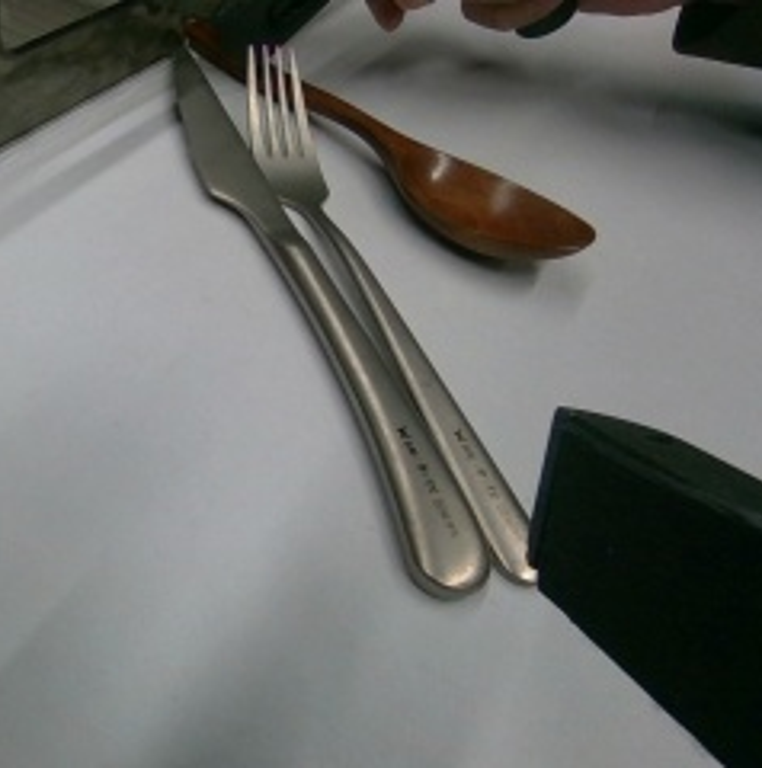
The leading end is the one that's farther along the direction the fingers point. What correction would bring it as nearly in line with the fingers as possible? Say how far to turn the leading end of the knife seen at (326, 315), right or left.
Turn it 17 deg right.
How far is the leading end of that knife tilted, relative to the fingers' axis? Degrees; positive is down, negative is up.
-34
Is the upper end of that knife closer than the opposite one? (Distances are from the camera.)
No.
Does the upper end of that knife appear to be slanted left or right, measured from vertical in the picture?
Left.
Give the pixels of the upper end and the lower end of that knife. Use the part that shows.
(170, 59) and (486, 584)
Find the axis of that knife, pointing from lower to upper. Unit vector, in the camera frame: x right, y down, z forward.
x=-0.44, y=-0.76, z=0.48
